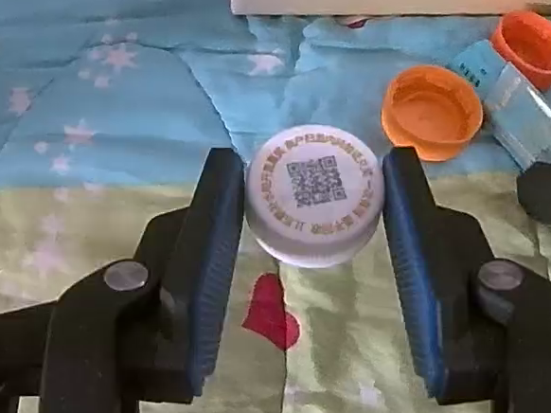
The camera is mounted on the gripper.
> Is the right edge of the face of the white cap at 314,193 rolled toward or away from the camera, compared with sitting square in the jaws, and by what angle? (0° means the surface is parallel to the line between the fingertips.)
5 degrees away from the camera
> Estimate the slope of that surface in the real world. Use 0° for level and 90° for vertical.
9 degrees
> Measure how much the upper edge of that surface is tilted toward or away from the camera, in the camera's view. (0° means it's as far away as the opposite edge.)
21 degrees away from the camera
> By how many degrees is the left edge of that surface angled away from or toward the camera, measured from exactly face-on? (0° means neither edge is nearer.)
6 degrees toward the camera
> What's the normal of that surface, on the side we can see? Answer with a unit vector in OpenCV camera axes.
[0.04, -0.34, -0.94]
